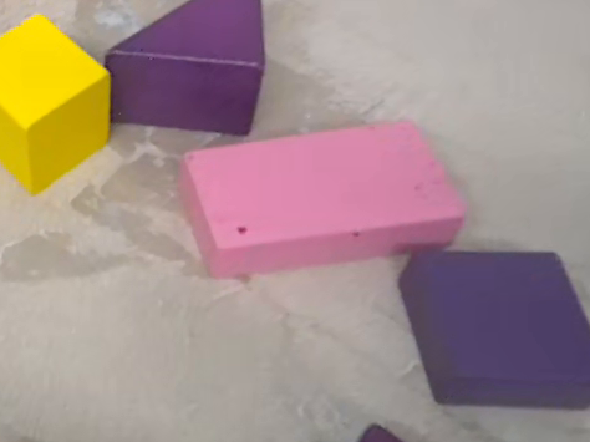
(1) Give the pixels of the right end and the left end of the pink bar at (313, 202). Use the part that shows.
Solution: (458, 182) and (185, 219)
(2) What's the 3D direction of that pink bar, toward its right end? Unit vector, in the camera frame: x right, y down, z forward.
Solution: (0.93, -0.17, 0.34)
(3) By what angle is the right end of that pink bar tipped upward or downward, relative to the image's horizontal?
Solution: 8 degrees upward
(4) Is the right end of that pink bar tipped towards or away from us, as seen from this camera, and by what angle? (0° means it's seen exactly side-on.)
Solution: 22 degrees away from us
